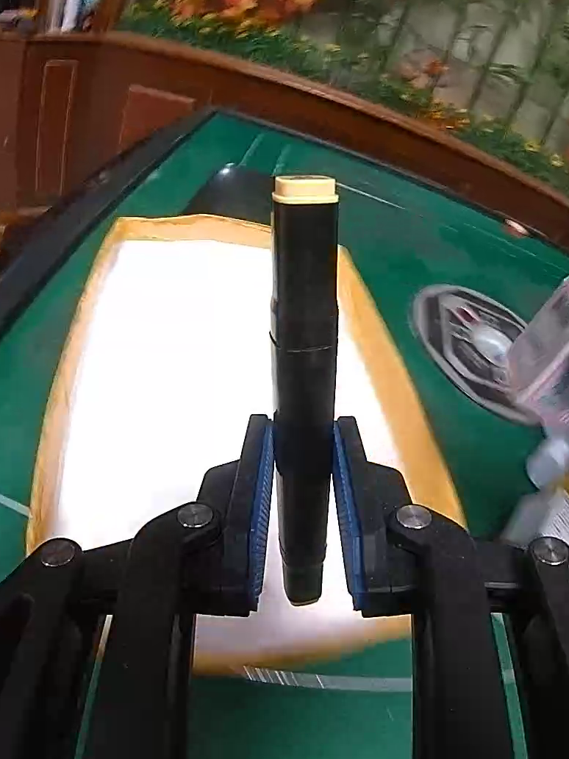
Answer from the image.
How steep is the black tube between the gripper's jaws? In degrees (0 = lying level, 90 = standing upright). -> 67°.
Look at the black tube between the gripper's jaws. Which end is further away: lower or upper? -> Lower.
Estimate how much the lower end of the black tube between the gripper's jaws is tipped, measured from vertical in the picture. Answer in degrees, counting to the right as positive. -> 0
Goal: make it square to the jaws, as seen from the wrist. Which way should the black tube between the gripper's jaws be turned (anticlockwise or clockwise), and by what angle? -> Turn it 1° clockwise.
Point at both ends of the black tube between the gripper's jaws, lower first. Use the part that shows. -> (303, 605) and (305, 176)
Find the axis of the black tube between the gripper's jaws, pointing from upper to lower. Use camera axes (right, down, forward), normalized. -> x=0.02, y=0.83, z=0.55
